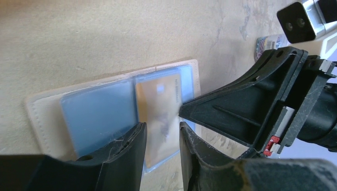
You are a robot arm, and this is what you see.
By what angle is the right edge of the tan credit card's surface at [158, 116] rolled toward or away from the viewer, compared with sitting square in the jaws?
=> away from the viewer by 38°
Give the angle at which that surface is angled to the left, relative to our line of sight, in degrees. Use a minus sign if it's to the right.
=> -36
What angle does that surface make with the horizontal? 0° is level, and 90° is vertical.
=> 6°
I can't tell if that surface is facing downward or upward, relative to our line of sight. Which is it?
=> downward
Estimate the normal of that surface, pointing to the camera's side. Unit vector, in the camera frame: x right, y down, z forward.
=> [0.61, 0.15, -0.78]
